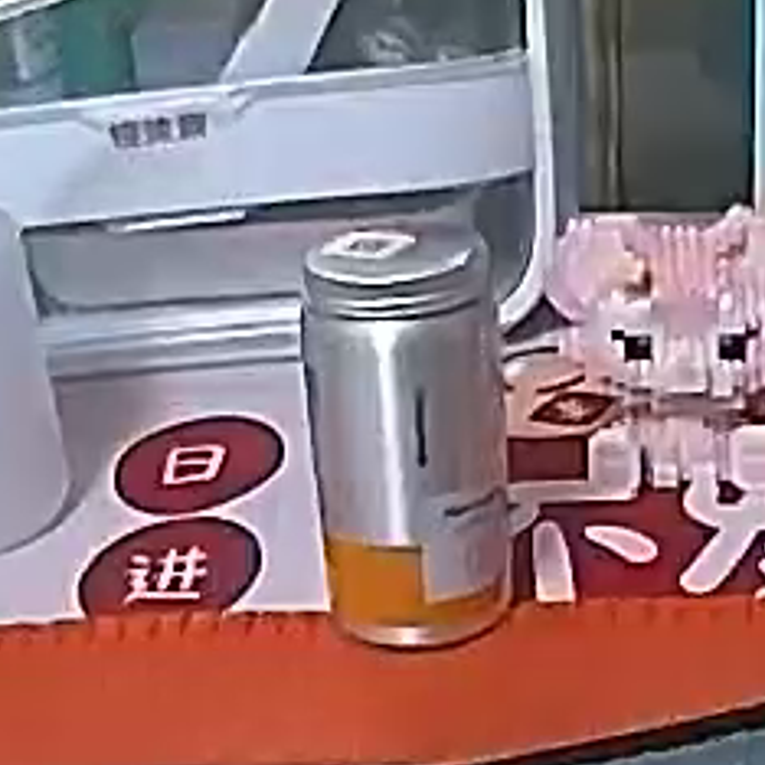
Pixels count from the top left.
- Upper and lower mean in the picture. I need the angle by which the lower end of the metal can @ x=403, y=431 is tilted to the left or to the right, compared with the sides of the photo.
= 6° right
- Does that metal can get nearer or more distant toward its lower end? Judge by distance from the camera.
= more distant
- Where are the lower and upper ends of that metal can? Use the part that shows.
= x=425, y=645 and x=381, y=219
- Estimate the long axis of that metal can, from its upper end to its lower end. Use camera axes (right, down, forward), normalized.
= (0.10, 0.93, 0.35)
